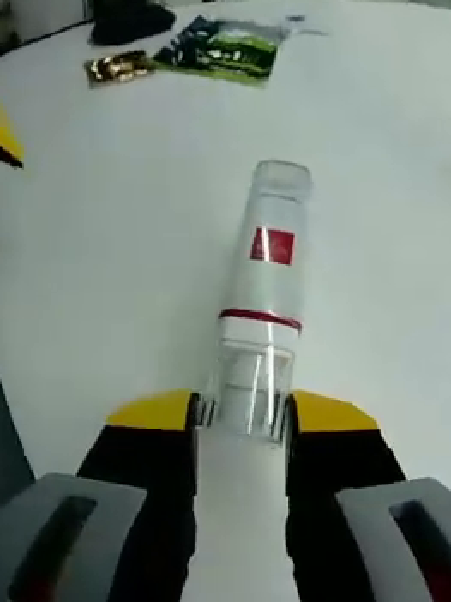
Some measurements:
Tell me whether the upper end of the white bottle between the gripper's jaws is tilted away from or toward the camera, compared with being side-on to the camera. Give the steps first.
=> Ends: upper column 280, row 160; lower column 243, row 436
Axis, lower to upper (right, down, forward): x=0.17, y=-0.88, z=0.44
Result: away
